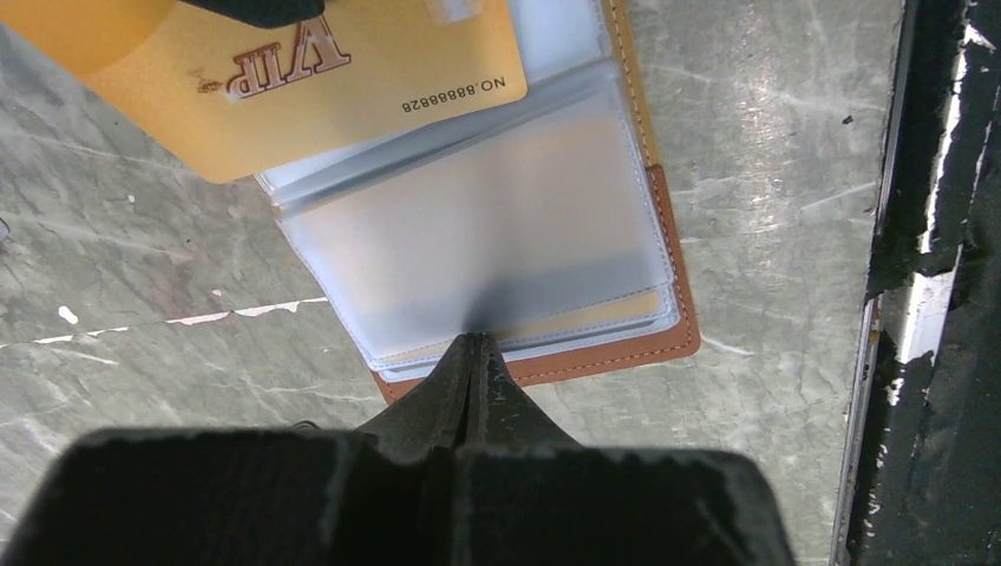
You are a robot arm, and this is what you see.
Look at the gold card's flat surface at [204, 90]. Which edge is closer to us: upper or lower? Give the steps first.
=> Normal (right, down, forward): x=0.19, y=0.83, z=-0.53
Result: The upper edge.
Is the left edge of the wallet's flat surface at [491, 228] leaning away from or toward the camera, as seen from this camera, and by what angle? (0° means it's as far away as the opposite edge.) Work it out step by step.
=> Normal (right, down, forward): x=-0.11, y=0.49, z=-0.86
Result: 8° away from the camera.
